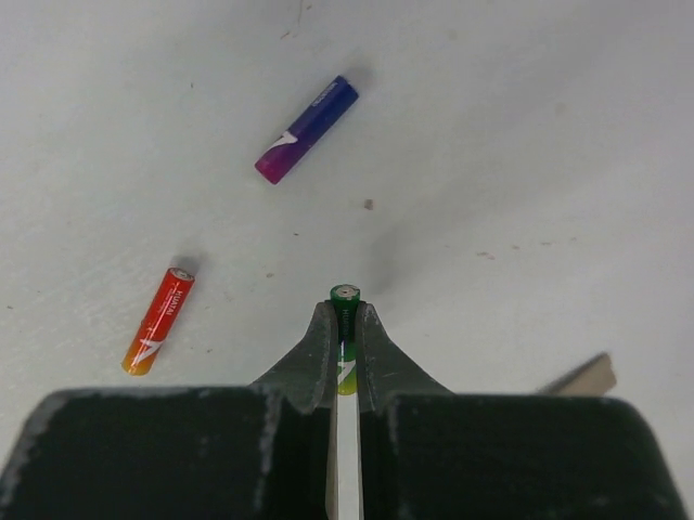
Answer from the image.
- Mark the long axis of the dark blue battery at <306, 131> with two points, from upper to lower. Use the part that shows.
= <350, 85> and <264, 175>
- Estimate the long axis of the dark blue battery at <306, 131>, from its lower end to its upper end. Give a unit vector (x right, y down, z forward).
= x=0.70, y=-0.71, z=-0.07
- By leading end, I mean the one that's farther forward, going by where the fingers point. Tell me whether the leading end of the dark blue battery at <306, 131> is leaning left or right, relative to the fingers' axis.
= Right.
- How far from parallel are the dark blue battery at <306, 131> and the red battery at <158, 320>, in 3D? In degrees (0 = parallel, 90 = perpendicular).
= 16 degrees.
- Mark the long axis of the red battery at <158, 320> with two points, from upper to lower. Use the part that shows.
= <183, 270> and <131, 374>
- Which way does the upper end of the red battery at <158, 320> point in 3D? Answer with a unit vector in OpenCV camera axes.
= x=0.49, y=-0.86, z=-0.15
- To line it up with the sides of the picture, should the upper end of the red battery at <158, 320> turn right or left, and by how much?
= Turn it 26 degrees left.
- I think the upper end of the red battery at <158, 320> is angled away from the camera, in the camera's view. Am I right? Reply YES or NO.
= NO
